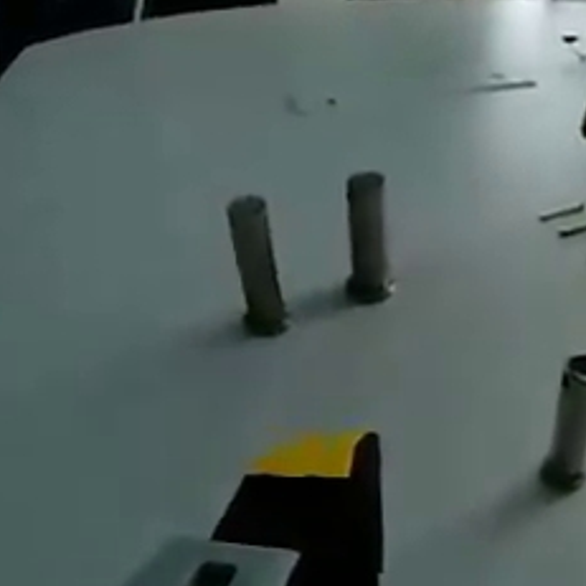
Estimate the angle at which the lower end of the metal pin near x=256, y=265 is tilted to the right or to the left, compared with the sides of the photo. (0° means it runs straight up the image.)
right by 11 deg

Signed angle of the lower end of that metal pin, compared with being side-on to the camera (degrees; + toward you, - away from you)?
-34

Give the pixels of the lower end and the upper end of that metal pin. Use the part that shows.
x=272, y=334 and x=244, y=196

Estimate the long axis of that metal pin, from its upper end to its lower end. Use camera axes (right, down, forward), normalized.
x=0.14, y=0.79, z=0.60

